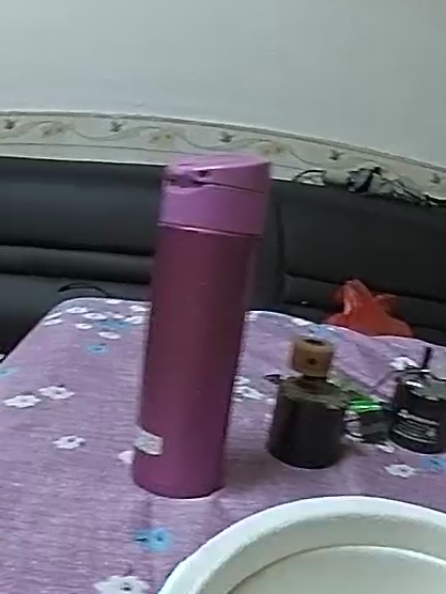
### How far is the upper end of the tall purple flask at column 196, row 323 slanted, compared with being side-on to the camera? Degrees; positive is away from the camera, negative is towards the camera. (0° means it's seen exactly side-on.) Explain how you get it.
Ends: upper column 229, row 152; lower column 167, row 496
Axis, lower to upper (right, down, forward): [0.18, -0.97, -0.13]
Result: -11

